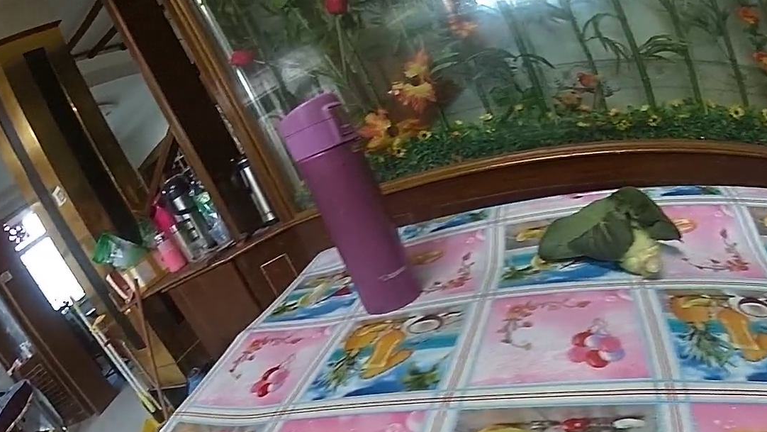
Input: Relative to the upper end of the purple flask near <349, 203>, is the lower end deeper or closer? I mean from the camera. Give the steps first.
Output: Ends: lower <394, 310>; upper <302, 100>
Axis, upper to lower (right, down, forward): x=0.34, y=0.91, z=0.23
Result: Deeper.
